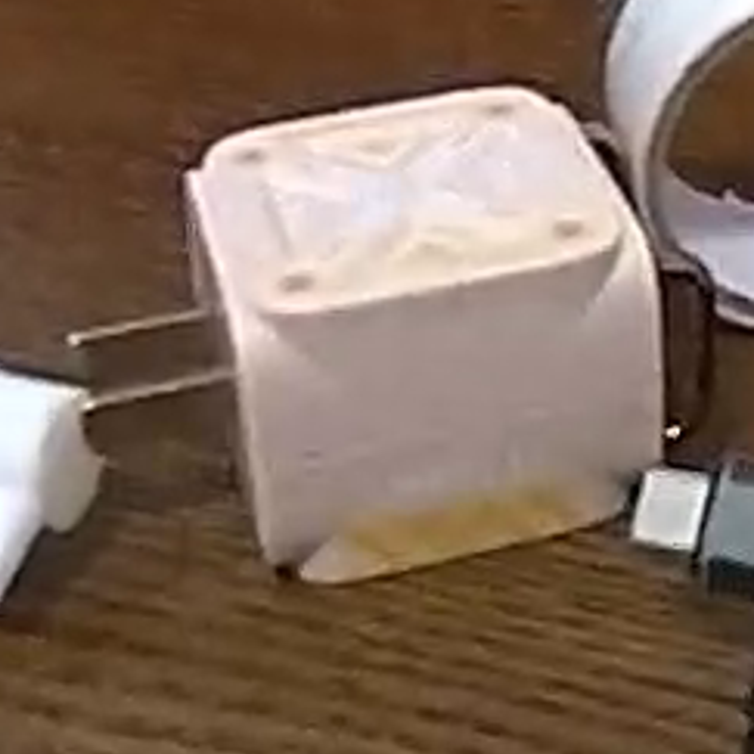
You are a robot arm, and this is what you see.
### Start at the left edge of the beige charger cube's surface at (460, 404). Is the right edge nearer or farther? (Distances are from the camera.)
farther

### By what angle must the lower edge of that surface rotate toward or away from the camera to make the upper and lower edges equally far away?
turn it 32° toward the camera

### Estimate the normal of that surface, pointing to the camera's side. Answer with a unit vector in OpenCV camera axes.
x=0.20, y=0.51, z=-0.83

